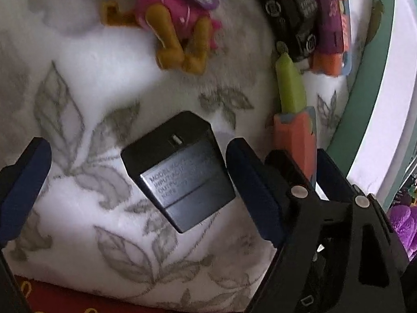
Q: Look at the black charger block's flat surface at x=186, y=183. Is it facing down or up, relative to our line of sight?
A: down
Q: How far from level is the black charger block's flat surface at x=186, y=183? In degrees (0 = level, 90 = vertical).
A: 4°
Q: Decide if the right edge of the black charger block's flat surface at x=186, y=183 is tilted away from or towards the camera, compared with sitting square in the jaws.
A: away from the camera
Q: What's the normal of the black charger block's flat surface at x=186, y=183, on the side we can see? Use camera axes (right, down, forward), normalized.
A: [0.43, 0.43, -0.79]
